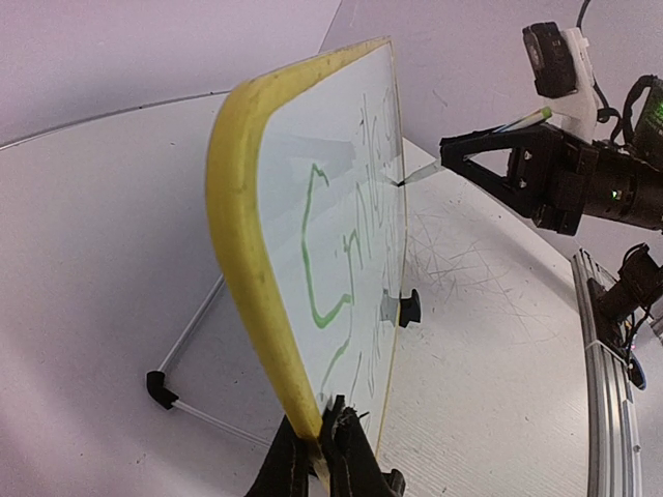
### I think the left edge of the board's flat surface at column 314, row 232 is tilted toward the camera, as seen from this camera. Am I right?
yes

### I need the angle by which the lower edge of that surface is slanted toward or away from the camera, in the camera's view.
1° toward

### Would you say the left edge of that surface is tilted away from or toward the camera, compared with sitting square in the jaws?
toward

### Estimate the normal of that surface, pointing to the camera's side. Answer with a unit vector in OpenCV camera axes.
(0.96, 0.01, -0.27)

